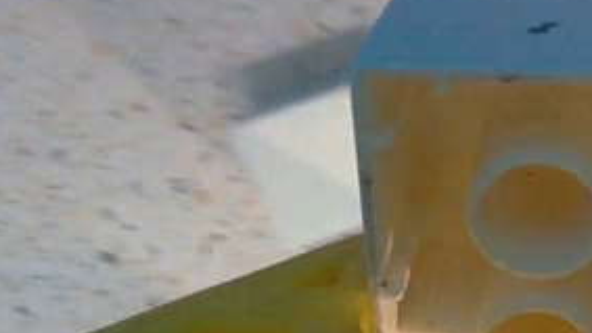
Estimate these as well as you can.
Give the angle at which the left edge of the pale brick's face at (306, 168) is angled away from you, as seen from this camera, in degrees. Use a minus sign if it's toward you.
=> 16
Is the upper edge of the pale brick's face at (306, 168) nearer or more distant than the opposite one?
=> Nearer
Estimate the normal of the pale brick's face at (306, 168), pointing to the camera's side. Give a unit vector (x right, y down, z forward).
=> x=-0.26, y=0.39, z=-0.88
